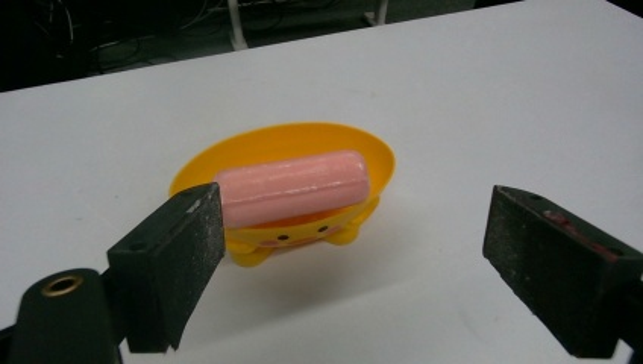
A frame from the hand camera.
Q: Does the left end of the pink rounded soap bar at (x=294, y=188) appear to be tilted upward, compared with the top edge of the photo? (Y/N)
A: N
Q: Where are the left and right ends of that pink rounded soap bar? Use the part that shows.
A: (x=218, y=201) and (x=368, y=175)
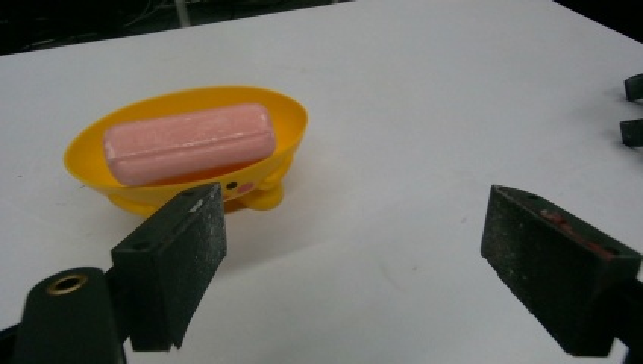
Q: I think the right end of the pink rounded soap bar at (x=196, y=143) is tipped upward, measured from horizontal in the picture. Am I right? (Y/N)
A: Y
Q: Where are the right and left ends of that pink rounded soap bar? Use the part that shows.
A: (x=272, y=126) and (x=107, y=163)
